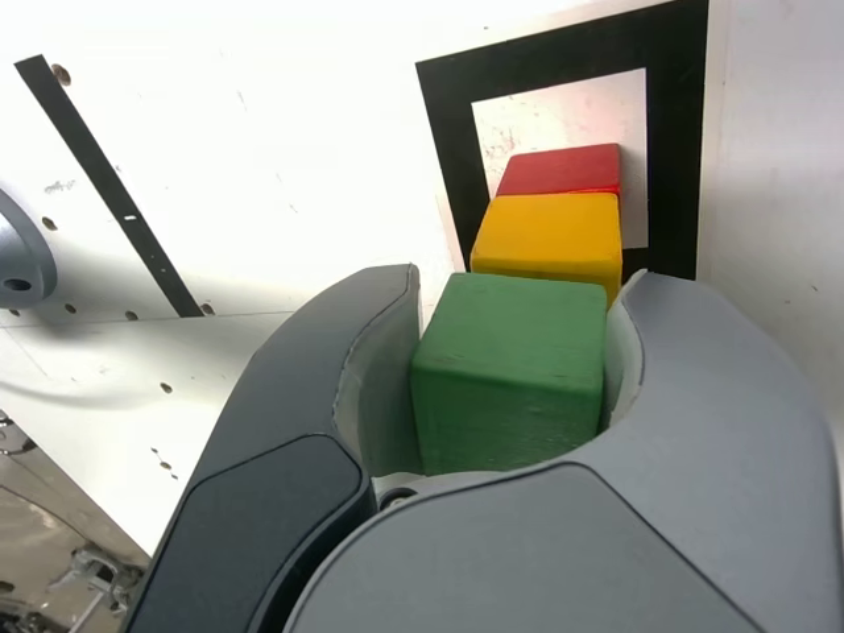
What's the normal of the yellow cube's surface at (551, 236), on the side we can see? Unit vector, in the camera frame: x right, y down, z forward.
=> x=-0.18, y=-0.77, z=-0.61
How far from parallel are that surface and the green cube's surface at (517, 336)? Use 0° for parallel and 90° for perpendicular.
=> 5°.
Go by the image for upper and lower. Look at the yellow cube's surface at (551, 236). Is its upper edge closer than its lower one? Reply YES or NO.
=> NO
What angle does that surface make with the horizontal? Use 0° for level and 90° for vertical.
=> 88°.
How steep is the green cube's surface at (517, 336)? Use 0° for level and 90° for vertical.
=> 86°.
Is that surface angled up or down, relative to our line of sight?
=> Up.
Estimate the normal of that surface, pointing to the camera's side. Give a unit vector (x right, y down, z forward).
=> x=-0.11, y=-0.75, z=-0.65
